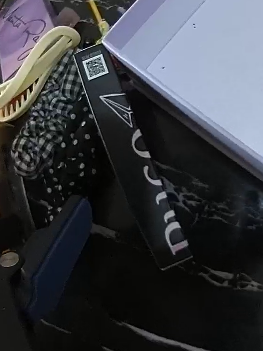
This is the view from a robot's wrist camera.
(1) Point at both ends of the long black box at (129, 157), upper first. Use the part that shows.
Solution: (88, 47) and (177, 264)
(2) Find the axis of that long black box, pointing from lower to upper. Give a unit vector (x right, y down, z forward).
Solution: (-0.38, -0.92, -0.05)
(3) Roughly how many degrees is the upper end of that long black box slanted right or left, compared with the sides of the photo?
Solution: Left by 22°.
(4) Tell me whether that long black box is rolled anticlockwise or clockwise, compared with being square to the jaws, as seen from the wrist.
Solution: Anticlockwise.
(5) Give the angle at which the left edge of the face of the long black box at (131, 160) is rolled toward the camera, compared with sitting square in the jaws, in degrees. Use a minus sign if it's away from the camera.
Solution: 2
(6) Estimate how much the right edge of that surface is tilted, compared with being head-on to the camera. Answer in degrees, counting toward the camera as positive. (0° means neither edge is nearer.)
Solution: 9
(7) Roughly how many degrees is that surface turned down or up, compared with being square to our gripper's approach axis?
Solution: Up by 19°.
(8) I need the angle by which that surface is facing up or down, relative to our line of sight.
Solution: Down by 4°.
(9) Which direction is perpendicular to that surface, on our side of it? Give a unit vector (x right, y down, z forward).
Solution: (-0.15, 0.11, -0.98)
